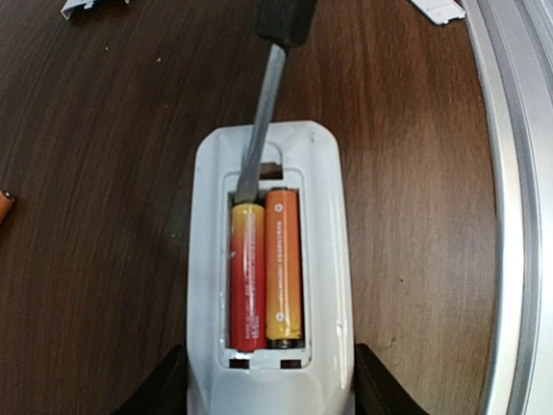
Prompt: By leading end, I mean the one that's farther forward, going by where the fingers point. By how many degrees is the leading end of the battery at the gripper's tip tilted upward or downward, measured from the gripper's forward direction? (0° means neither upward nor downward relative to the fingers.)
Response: Up by 43°

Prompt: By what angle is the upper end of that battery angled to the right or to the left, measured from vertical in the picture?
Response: 0°

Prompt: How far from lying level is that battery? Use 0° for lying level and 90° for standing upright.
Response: 4°

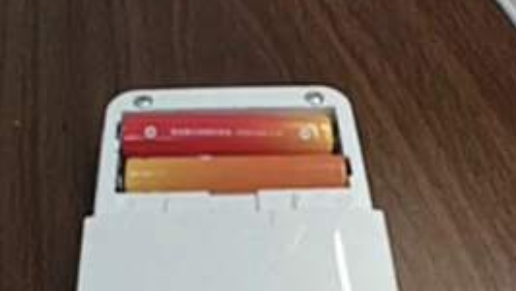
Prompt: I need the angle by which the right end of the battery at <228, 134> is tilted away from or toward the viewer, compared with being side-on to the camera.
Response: Away by 1°

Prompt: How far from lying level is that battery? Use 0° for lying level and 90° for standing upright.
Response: 1°

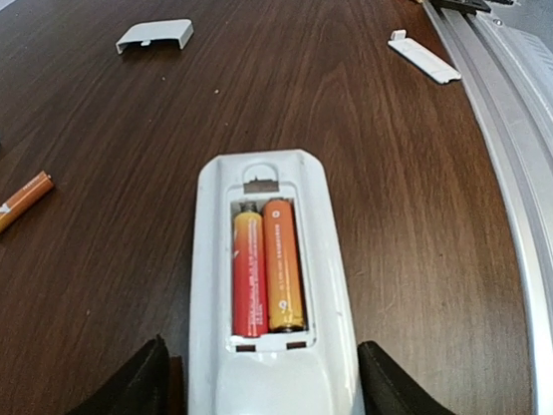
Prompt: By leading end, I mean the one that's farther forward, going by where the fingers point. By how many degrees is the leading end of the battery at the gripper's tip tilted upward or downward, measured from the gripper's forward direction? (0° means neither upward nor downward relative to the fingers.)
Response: Up by 26°

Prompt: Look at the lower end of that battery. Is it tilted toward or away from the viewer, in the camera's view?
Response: Toward

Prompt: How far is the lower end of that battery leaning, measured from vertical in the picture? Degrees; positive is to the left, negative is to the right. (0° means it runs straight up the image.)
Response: 0

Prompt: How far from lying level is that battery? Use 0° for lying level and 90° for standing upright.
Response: 1°

